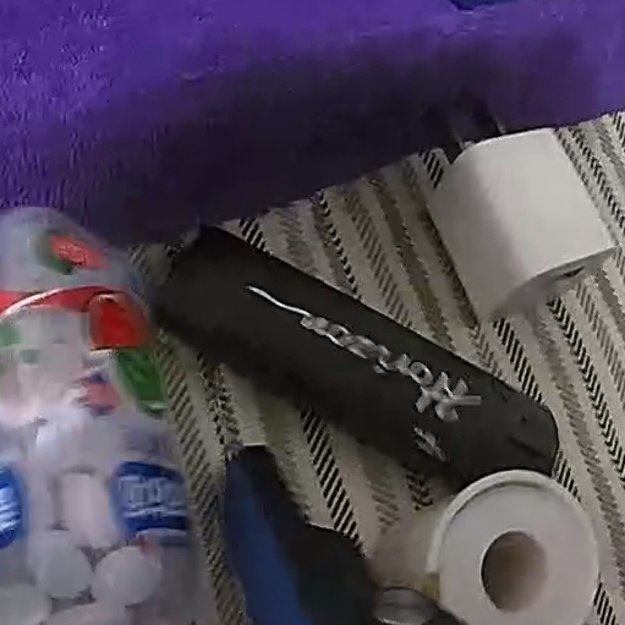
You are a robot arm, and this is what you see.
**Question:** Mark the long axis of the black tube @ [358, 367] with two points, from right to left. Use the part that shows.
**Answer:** [555, 474] and [157, 261]

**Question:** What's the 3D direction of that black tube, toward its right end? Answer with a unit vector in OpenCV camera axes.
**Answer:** (0.89, 0.46, 0.06)

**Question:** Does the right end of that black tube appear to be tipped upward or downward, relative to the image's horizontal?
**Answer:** down

